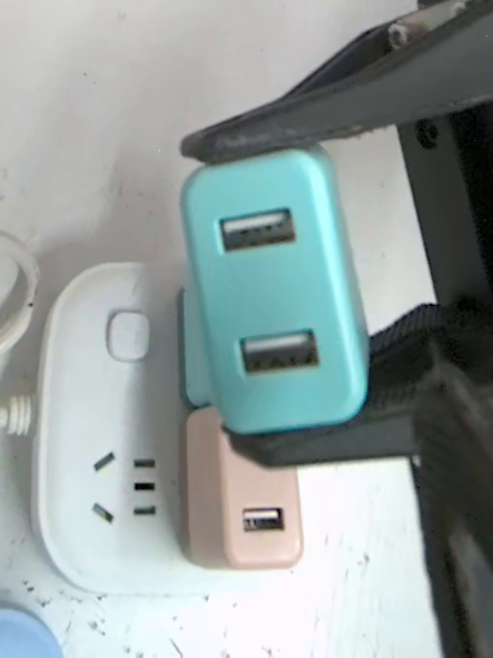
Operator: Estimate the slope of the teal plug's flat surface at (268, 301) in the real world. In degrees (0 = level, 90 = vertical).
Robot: 35 deg
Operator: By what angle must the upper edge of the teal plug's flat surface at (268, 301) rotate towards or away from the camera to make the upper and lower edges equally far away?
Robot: turn it away from the camera by 13 deg
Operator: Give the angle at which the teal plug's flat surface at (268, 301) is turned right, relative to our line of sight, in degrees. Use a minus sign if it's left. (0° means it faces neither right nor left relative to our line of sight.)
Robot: -4
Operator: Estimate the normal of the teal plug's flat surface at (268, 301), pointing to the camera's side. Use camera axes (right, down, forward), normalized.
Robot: x=-0.09, y=0.26, z=-0.96
